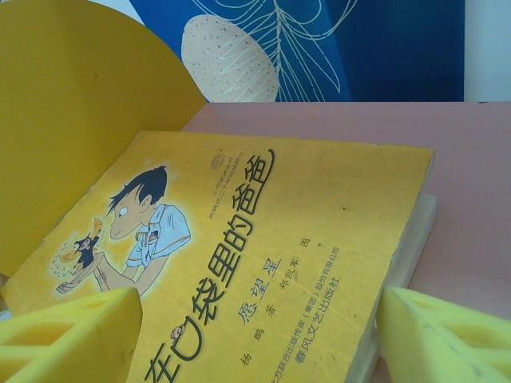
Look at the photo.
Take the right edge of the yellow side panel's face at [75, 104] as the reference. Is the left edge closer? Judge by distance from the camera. yep
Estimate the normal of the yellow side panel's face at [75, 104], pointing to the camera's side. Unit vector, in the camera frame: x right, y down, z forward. [0.73, 0.17, -0.66]
